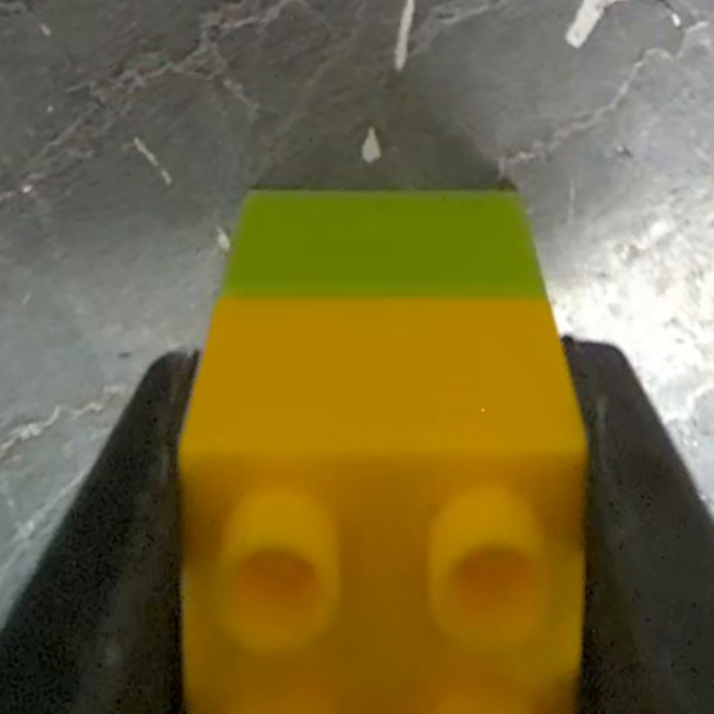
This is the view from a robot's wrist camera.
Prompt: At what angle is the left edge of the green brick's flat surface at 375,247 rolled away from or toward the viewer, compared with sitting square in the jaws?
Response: 0 deg

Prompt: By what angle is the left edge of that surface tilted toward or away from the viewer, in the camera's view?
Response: 0 deg

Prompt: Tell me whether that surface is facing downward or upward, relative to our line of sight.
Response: upward

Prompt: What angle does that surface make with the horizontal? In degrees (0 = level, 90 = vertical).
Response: 90 deg

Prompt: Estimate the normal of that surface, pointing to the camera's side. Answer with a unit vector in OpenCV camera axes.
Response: [-0.01, -0.83, -0.56]

